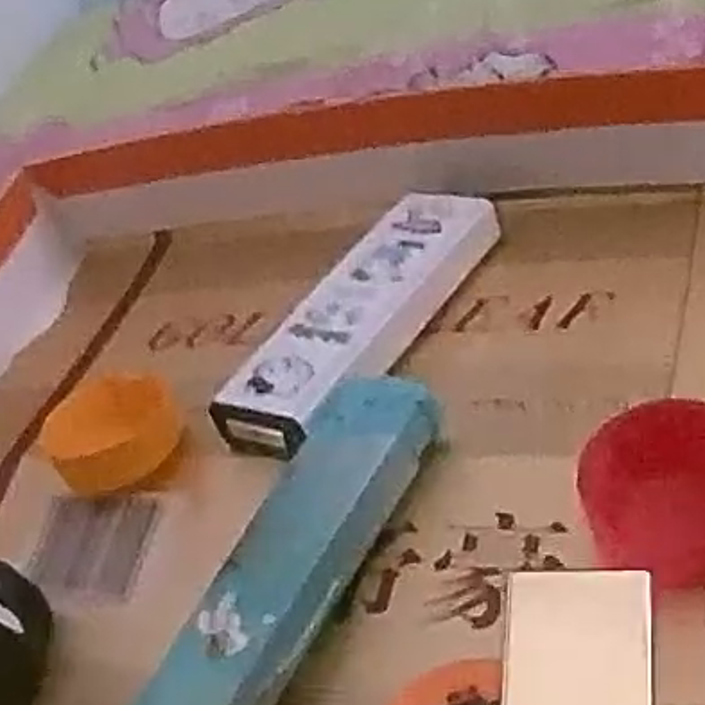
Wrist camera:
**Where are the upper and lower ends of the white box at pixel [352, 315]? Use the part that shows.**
[479, 191] and [229, 444]

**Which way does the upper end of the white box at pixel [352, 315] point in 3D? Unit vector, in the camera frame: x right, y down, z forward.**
x=0.58, y=-0.61, z=0.53

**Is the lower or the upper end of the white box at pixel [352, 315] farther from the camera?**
Upper

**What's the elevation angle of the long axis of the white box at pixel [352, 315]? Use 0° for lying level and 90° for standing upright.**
5 deg

